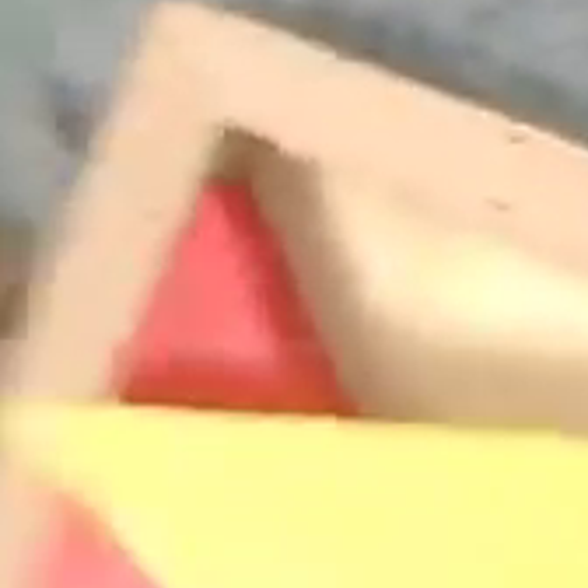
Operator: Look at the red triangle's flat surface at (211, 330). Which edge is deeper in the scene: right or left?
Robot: the left edge
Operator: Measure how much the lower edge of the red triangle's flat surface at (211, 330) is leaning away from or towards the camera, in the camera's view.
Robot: 6° away from the camera
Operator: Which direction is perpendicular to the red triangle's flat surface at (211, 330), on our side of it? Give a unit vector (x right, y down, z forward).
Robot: x=-0.48, y=0.08, z=-0.87
